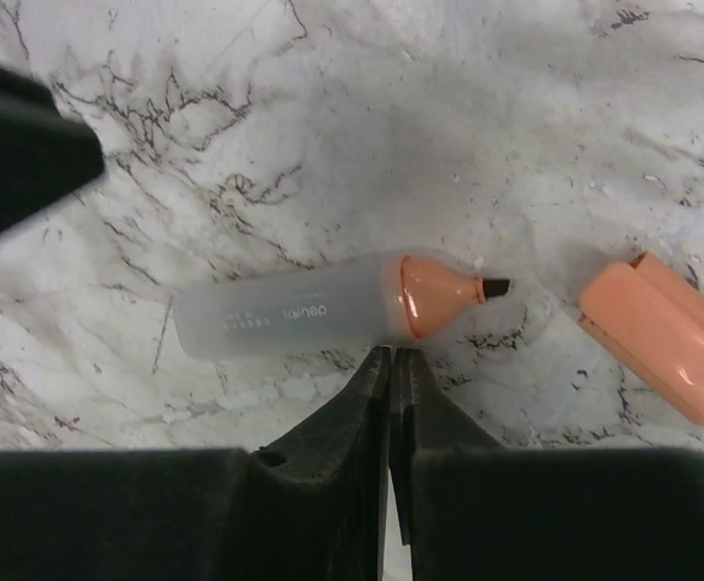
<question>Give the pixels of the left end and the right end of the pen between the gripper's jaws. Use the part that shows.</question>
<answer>(174, 330) and (508, 282)</answer>
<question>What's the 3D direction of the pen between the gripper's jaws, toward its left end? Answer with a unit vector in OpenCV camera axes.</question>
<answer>[-0.89, 0.14, 0.43]</answer>
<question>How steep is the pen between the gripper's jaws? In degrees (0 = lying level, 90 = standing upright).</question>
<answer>2°</answer>
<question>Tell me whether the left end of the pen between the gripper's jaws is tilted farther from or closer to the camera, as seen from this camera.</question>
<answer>farther</answer>
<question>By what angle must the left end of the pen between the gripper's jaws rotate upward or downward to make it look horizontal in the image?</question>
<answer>turn it up by 8°</answer>
